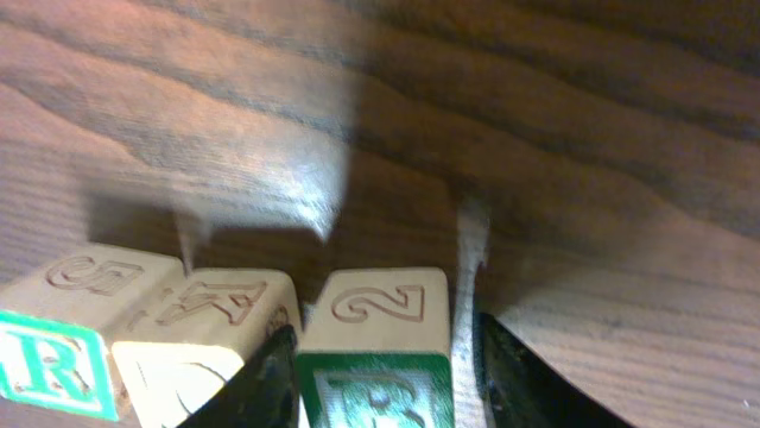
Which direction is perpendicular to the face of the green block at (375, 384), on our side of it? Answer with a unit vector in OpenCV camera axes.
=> x=-0.11, y=0.31, z=-0.95
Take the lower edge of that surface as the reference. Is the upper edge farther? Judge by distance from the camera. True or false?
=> false
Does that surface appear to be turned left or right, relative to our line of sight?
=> left
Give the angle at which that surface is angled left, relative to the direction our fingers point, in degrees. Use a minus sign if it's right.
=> 6
